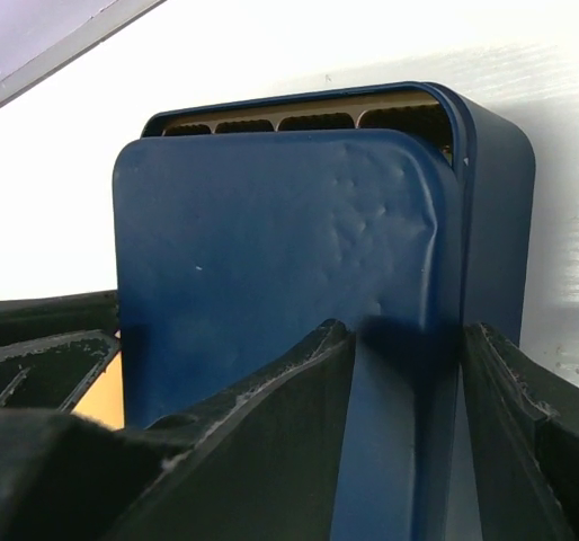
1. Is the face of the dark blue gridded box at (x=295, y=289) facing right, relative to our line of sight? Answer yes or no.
no
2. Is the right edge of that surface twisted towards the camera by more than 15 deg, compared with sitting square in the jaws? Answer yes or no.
yes
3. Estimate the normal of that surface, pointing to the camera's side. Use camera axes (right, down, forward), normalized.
x=-0.74, y=0.06, z=-0.67
